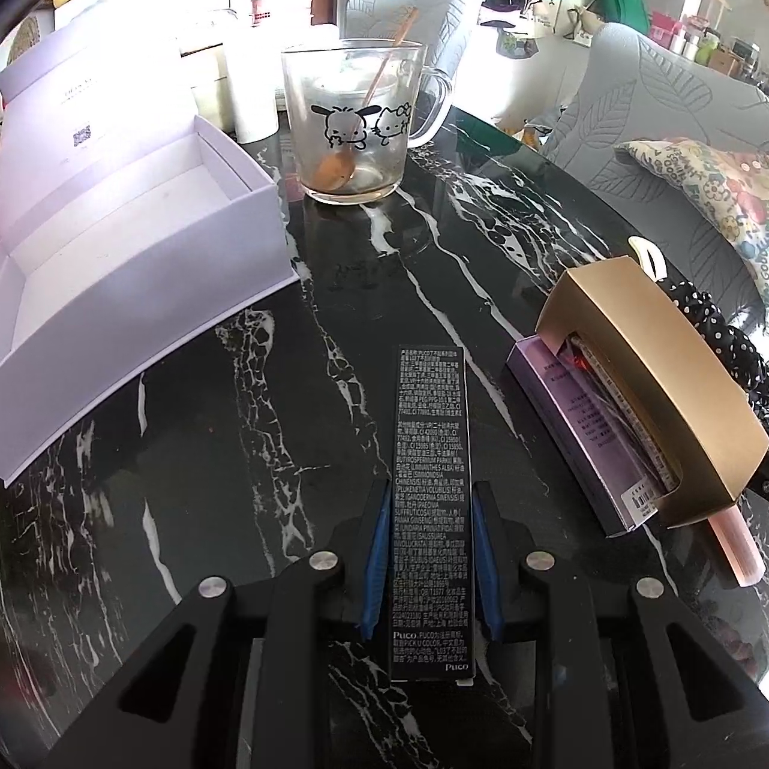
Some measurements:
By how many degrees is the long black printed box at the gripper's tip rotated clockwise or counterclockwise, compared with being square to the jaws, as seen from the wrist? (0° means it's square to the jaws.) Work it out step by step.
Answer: Ends: upper [432, 346]; lower [431, 681]
Axis, lower to upper (right, down, forward): (0.06, -0.87, 0.49)
Fingers: (0.10, -0.24, 0.97)
Result: 1 degree clockwise
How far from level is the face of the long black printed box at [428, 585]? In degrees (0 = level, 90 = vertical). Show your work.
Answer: Normal (right, down, forward): (-0.11, -0.46, -0.88)
Up: (0.00, -0.52, -0.86)
Result: 7 degrees
